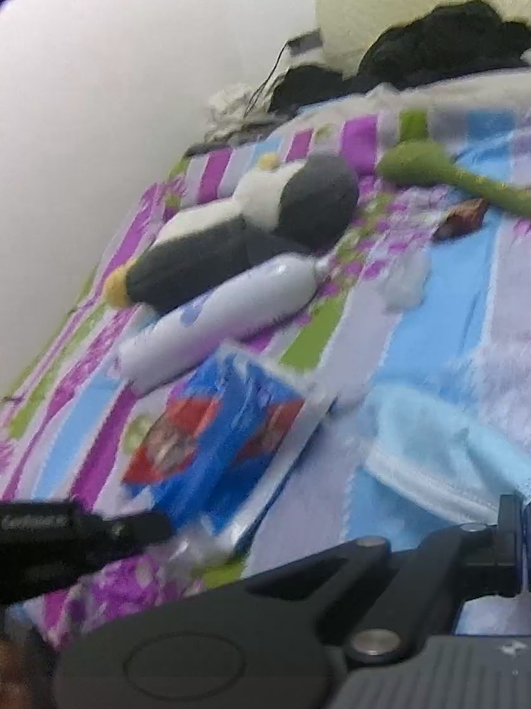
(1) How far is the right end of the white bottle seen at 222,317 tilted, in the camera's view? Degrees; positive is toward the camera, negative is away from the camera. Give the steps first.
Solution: Ends: right 327,261; left 122,380
Axis, left to right (right, down, forward): [0.88, -0.47, -0.04]
Result: 6
